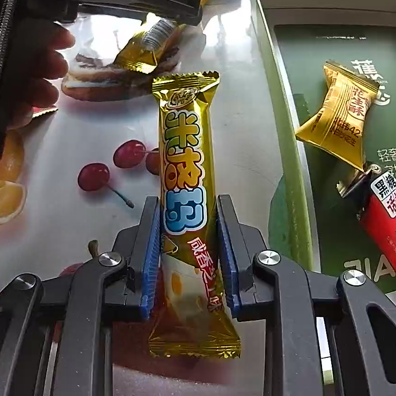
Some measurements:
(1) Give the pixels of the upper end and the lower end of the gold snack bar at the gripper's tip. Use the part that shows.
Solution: (184, 73) and (195, 359)
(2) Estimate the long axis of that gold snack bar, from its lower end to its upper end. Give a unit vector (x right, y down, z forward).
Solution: x=-0.05, y=-0.96, z=0.29
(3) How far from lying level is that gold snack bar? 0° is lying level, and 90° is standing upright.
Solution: 4 degrees.
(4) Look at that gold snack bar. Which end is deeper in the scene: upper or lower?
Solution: Upper.
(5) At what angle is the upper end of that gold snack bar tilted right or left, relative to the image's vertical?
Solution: Left by 2 degrees.
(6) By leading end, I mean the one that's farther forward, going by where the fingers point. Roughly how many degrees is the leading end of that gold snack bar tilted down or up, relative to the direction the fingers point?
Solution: Up by 45 degrees.
